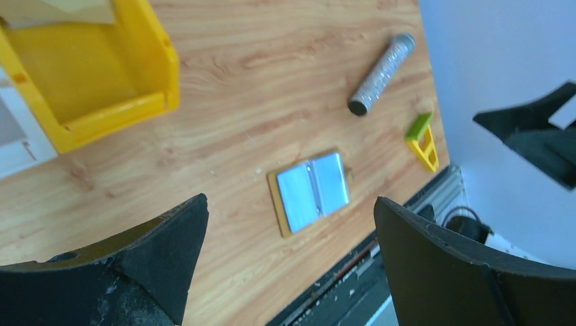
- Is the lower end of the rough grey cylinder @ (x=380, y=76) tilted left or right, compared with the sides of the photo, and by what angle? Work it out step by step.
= Ends: lower (x=353, y=113); upper (x=410, y=34)
Result: 36° left.
